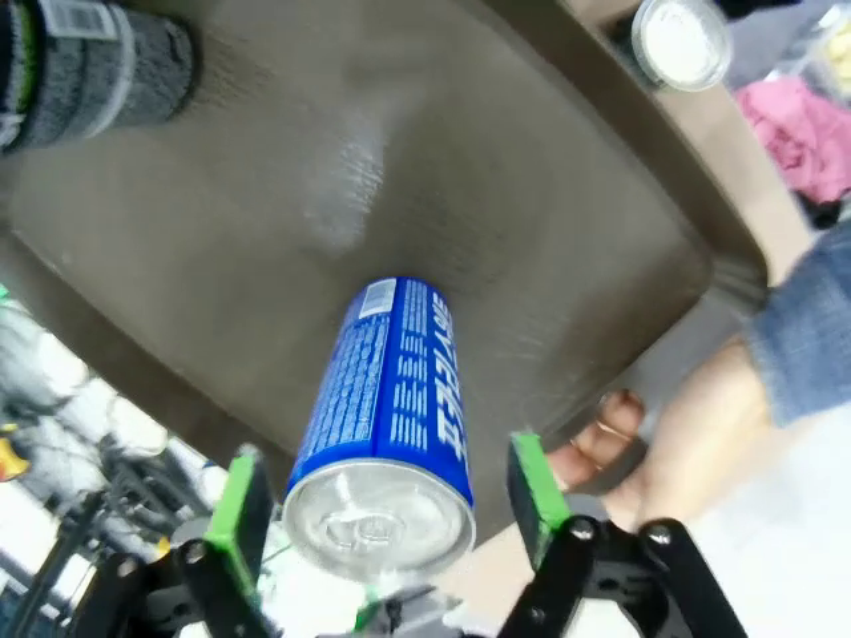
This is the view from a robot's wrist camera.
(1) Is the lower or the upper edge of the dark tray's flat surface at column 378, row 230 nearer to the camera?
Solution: upper
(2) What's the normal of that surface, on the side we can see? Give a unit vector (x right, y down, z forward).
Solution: [0.01, 0.45, -0.89]
